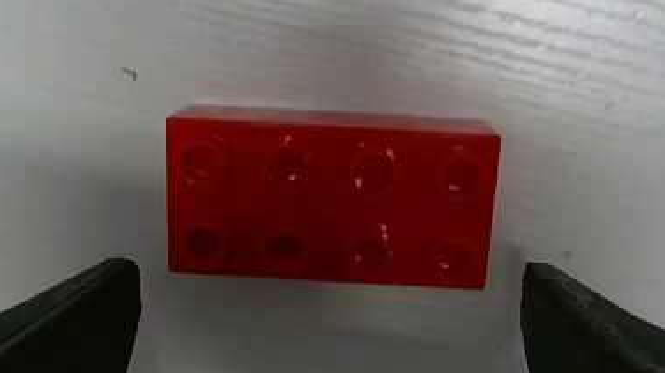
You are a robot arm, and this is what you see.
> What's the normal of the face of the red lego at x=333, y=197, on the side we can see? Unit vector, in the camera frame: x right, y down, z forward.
(-0.03, 0.23, -0.97)
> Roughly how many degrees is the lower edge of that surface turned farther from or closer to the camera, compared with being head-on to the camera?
farther by 14°
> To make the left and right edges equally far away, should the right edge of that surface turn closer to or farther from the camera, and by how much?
turn it farther from the camera by 2°
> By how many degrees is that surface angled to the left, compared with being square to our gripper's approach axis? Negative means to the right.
0
